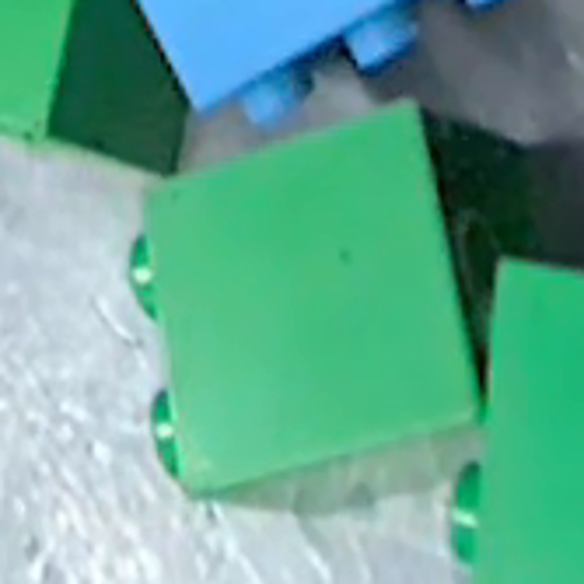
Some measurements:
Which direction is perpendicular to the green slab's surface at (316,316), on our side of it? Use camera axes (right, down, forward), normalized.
x=-0.48, y=-0.10, z=-0.87

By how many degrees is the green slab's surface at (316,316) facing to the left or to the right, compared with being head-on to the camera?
28° to the left

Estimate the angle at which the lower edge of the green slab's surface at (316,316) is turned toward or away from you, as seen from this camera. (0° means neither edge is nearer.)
6° toward me

